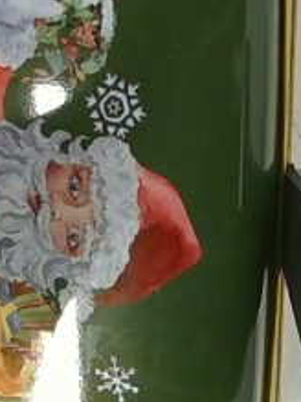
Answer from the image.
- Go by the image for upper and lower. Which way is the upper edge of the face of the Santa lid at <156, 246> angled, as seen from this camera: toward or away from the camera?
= Toward the camera
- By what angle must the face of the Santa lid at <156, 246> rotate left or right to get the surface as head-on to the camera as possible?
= Turn it 12° right
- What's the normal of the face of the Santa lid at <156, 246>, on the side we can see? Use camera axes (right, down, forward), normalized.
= [-0.20, 0.28, -0.94]
